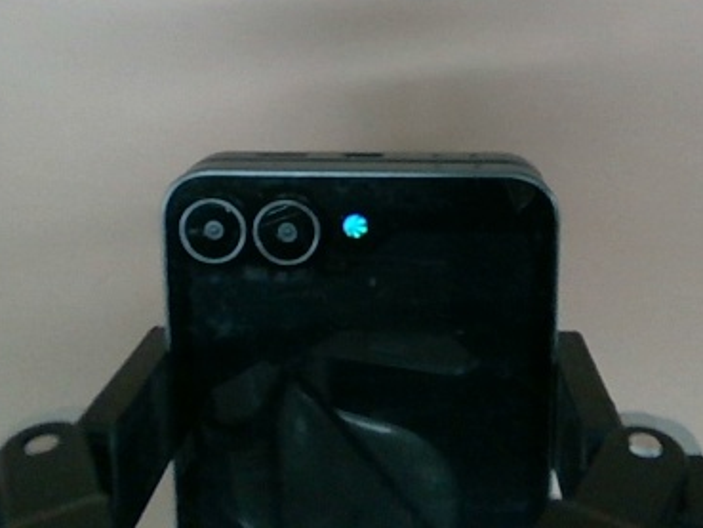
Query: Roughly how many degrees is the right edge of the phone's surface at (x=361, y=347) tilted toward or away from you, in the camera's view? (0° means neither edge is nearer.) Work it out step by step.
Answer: Normal (right, down, forward): x=-0.08, y=0.33, z=-0.94
Result: toward me by 4 degrees
